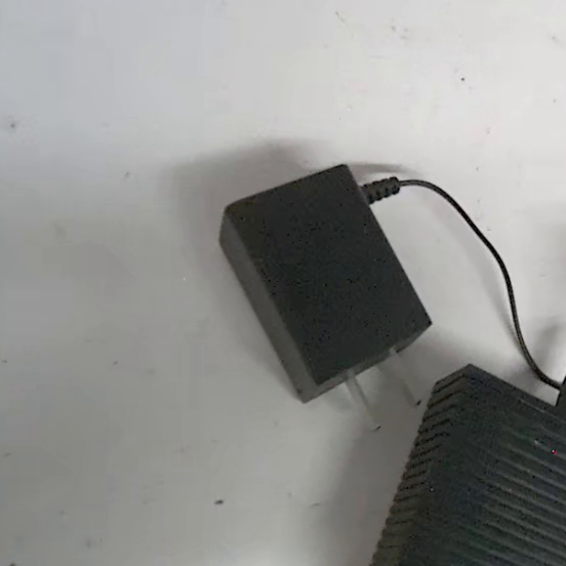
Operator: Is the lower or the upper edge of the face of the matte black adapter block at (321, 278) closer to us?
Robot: Lower.
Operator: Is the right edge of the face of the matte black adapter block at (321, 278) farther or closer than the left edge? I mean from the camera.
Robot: Farther.
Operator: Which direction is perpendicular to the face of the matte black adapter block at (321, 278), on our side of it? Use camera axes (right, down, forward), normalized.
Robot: (0.11, -0.32, -0.94)
